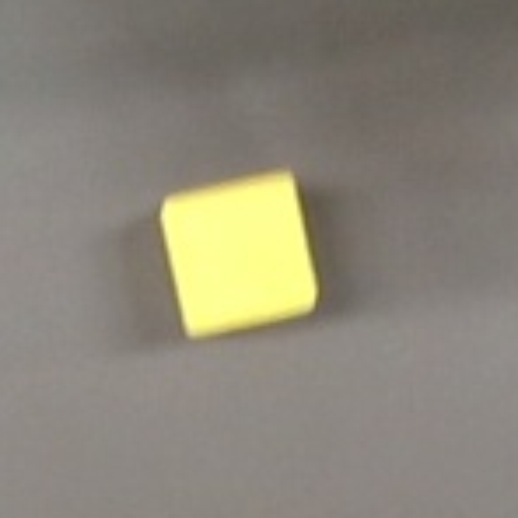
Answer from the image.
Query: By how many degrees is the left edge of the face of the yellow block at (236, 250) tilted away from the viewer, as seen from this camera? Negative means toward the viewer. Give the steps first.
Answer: Normal (right, down, forward): x=0.06, y=-0.01, z=-1.00
Result: -2
